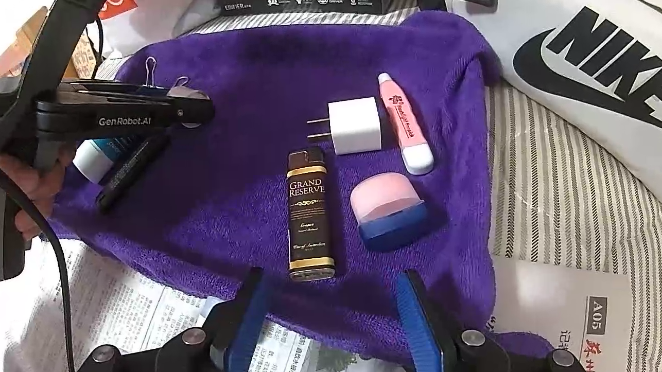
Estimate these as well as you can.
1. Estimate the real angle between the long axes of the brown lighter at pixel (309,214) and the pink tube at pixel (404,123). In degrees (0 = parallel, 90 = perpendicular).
4°.
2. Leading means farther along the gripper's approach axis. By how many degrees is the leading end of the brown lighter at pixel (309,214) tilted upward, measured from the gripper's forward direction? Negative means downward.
44
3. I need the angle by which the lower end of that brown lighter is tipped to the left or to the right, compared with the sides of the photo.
3° to the right.
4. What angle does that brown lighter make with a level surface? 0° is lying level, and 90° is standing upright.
0°.
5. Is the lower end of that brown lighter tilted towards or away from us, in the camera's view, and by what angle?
30° towards us.
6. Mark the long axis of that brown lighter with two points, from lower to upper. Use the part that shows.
(313,281) and (305,148)
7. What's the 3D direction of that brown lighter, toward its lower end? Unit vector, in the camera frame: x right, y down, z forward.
(0.08, 0.83, -0.55)
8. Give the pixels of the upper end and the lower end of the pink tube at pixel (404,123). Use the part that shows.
(383,73) and (425,174)
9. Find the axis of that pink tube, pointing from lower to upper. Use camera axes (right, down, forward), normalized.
(-0.14, -0.81, 0.57)
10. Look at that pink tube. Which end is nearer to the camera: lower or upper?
The lower end.
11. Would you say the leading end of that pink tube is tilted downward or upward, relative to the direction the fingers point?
Upward.
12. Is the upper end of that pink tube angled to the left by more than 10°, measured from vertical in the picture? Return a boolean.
True
